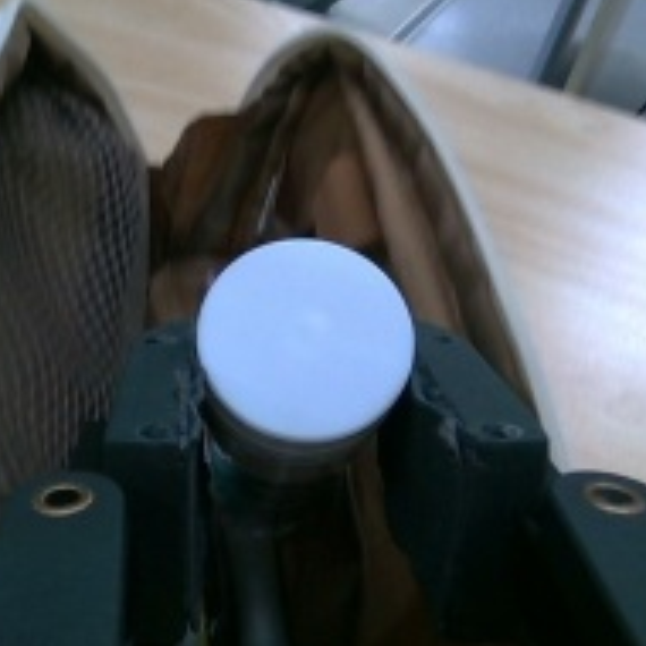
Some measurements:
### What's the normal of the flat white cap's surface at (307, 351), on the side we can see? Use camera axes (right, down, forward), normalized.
x=0.09, y=-0.45, z=-0.89

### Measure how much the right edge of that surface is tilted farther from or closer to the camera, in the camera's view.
farther by 5°

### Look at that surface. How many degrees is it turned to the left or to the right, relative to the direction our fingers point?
left by 2°

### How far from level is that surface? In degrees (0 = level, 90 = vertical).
17°

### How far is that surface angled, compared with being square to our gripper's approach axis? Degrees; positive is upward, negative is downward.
44

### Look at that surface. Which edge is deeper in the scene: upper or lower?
upper

